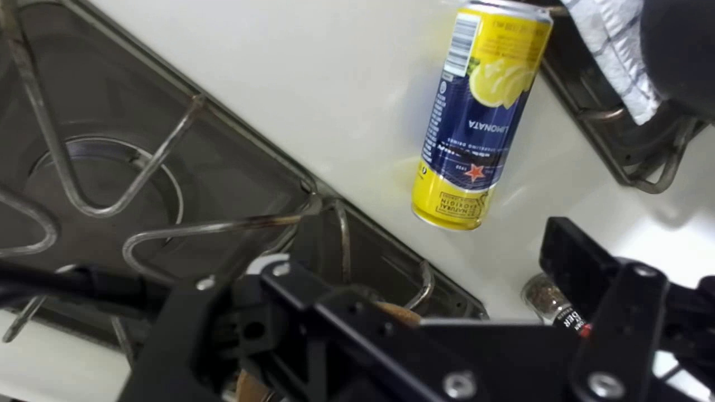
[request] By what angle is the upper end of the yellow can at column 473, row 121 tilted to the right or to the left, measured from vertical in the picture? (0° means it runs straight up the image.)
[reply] 17 deg right.
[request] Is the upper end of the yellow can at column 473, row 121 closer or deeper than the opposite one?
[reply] Closer.
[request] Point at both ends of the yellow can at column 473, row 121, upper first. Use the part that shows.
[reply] column 511, row 0 and column 440, row 227
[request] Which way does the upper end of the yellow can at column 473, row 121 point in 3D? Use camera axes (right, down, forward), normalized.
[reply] [0.18, -0.89, -0.43]
